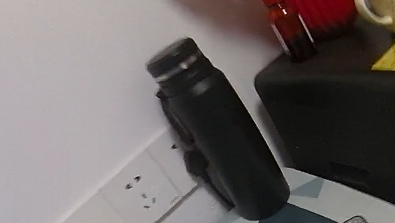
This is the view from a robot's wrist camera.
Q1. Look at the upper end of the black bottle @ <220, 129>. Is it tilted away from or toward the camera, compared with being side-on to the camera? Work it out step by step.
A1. Ends: upper <164, 48>; lower <269, 216>
Axis, lower to upper (right, down, forward): (-0.53, -0.81, -0.26)
Result: toward

